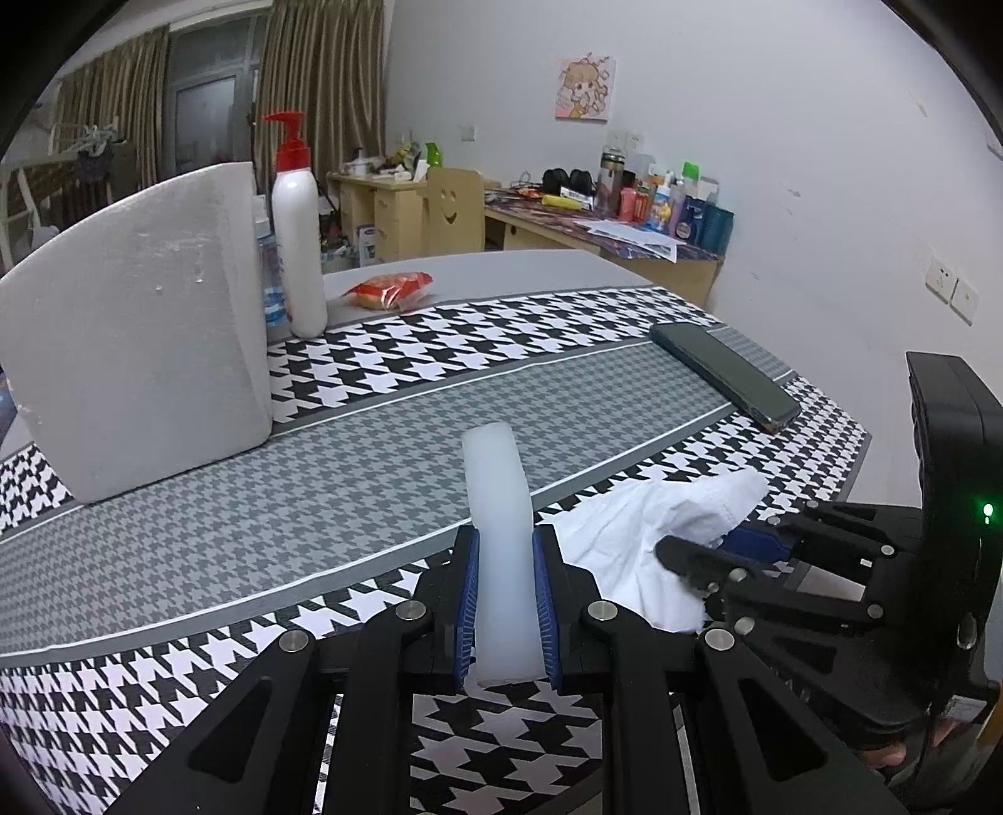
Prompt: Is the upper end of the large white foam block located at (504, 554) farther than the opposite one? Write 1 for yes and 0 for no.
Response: 1

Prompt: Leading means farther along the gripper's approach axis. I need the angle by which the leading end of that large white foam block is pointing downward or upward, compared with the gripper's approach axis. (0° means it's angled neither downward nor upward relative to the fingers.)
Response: up by 33 degrees

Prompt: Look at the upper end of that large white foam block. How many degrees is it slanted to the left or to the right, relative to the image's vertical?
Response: left by 4 degrees

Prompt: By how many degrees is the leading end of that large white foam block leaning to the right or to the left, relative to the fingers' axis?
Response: left by 4 degrees

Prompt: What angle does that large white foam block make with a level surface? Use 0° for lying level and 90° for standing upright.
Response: 5 degrees

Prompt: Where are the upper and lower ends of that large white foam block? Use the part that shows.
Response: (495, 423) and (513, 683)

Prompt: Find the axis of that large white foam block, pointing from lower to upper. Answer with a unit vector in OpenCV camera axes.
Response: x=-0.06, y=-0.69, z=0.72

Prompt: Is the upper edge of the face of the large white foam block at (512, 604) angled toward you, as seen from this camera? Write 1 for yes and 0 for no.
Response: 0

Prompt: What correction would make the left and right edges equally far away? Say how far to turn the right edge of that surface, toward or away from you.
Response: turn it toward me by 1 degree

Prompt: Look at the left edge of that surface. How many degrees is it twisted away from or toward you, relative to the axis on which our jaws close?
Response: away by 1 degree

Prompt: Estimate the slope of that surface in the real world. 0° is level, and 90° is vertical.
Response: 9 degrees

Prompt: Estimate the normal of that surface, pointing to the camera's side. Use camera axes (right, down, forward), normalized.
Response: x=-0.01, y=-0.72, z=-0.70

